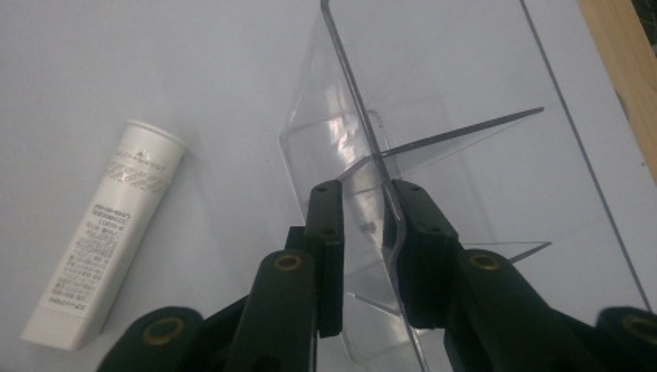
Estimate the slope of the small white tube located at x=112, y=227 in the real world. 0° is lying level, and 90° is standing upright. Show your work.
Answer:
Ends: upper x=159, y=129; lower x=54, y=346
Axis, lower to upper (right, down, forward): [0.32, -0.92, 0.21]
Up: [0.26, -0.19, -0.95]
Result: 3°
